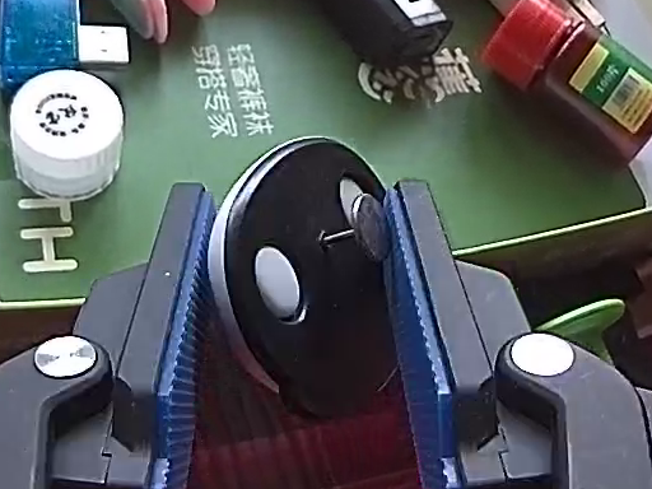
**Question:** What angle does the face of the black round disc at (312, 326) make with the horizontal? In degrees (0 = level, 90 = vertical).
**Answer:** 29°

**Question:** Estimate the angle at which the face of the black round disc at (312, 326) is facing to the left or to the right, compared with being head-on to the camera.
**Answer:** right by 27°

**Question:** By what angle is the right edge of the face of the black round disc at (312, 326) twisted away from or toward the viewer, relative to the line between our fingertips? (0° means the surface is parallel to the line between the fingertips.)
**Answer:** away by 24°

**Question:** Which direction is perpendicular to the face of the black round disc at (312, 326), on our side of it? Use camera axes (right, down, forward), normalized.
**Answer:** x=0.46, y=0.02, z=-0.89

